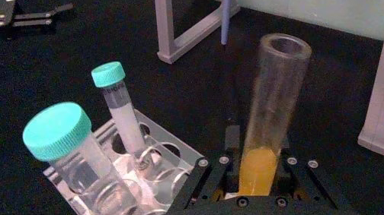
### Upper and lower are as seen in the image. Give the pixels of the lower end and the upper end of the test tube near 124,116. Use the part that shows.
144,169 and 104,64

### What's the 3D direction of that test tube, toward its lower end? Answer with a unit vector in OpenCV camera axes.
[0.29, 0.87, 0.39]

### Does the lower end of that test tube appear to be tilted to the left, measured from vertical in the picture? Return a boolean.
false

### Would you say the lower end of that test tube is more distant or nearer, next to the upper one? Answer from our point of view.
more distant

